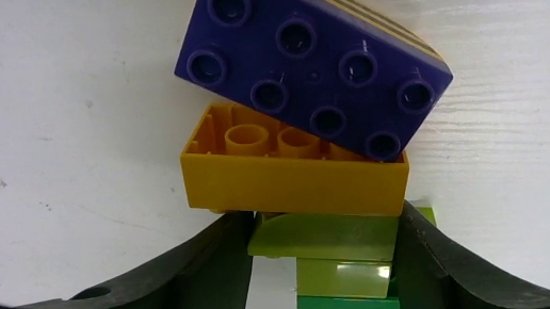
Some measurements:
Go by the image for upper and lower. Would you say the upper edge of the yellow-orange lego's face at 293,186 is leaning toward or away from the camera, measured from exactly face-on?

Toward the camera

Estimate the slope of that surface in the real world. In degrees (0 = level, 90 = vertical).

3 degrees

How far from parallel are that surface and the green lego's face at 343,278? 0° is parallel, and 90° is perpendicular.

5 degrees

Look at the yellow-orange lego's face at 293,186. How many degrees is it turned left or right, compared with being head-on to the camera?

6 degrees left

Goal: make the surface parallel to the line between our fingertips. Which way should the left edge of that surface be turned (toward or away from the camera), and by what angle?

Turn it 1 degree away from the camera

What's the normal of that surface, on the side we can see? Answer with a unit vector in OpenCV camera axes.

x=-0.12, y=0.53, z=-0.84

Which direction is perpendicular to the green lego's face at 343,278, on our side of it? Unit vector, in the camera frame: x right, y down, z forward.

x=-0.19, y=0.51, z=-0.84

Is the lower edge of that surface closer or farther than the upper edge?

Farther

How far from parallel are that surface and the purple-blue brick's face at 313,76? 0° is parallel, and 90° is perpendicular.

6 degrees

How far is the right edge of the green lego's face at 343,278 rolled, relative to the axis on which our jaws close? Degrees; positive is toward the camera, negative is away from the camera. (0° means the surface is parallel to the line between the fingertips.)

4

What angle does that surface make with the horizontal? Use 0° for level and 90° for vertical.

5 degrees

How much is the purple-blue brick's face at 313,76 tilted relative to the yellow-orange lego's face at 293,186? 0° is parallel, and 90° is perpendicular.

2 degrees

